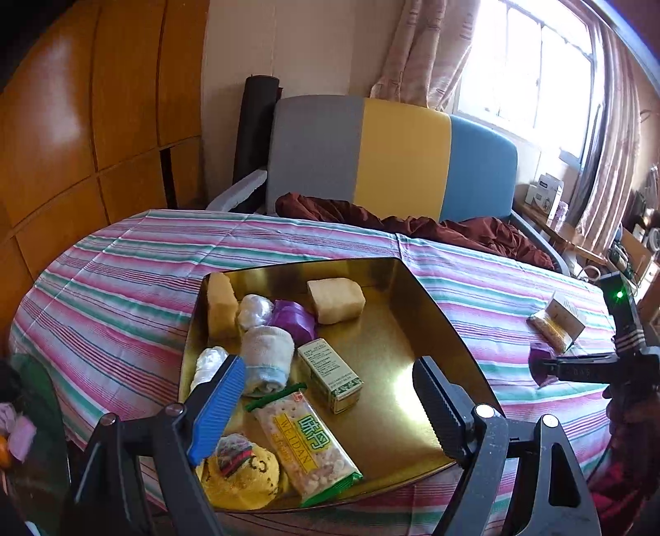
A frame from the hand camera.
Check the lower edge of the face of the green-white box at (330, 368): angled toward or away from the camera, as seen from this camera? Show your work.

Normal (right, down, forward): x=0.03, y=-0.86, z=-0.50
Result: Toward the camera

